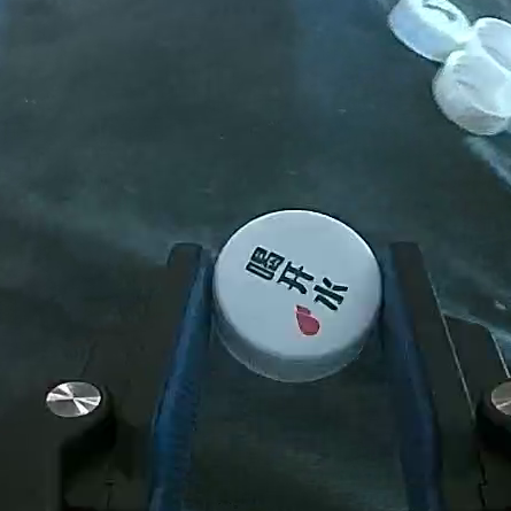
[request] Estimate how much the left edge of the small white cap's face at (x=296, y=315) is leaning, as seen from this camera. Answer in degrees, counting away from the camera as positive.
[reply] -3
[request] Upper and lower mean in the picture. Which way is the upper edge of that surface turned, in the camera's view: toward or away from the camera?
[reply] away
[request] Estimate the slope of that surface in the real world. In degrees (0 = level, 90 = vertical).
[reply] 13°
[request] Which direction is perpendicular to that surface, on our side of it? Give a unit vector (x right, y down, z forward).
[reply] (0.00, -0.48, -0.87)
